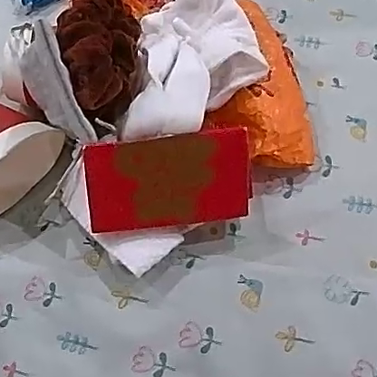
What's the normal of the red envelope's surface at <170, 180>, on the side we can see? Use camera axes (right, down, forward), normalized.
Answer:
x=0.06, y=0.37, z=-0.93
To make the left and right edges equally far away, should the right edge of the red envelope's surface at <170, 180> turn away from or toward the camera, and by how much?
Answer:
turn it toward the camera by 2 degrees
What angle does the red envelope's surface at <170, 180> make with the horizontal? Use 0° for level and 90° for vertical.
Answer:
52 degrees
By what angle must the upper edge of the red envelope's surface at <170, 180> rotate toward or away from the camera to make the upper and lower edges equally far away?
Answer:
turn it away from the camera by 21 degrees
